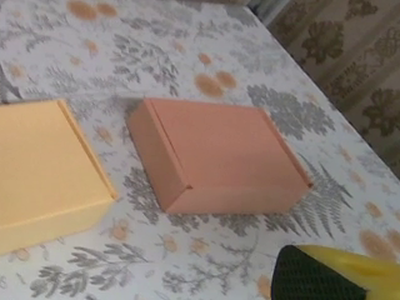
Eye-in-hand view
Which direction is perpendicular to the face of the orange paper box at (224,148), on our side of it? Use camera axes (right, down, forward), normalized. [0.54, -0.59, -0.60]
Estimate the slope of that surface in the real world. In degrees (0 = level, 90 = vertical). 0°
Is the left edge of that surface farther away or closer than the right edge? Closer
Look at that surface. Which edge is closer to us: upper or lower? Lower
